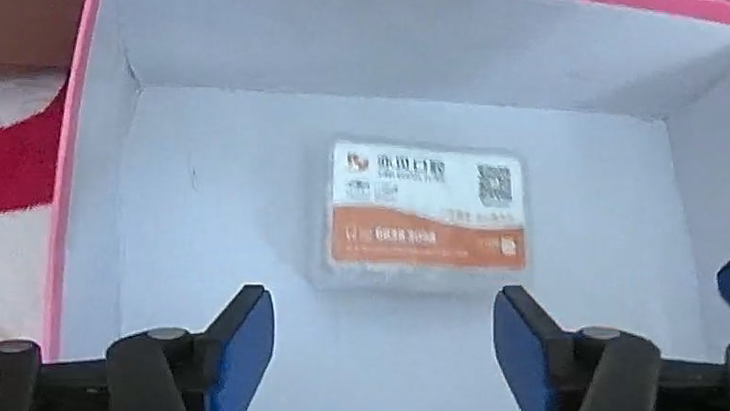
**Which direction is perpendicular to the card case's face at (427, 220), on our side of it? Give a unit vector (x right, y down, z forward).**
[0.22, -0.25, -0.94]

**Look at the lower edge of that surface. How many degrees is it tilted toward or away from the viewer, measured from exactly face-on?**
toward the viewer by 14 degrees

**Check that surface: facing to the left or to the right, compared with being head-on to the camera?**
to the right

